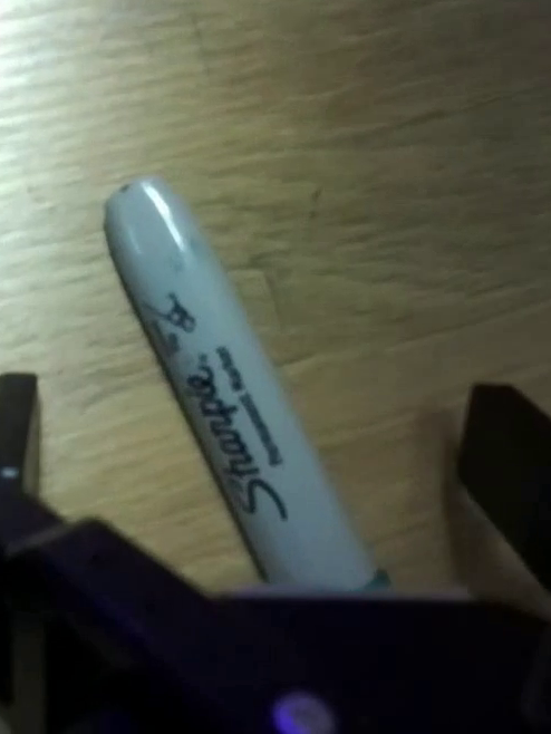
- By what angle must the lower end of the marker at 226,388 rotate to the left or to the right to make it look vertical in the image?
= turn it 26° left
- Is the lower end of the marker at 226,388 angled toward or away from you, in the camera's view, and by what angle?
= 1° away
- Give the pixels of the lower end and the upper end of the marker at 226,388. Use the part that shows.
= 333,607 and 126,184
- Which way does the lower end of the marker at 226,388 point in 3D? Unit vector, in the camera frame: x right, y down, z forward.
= (0.43, 0.90, 0.02)
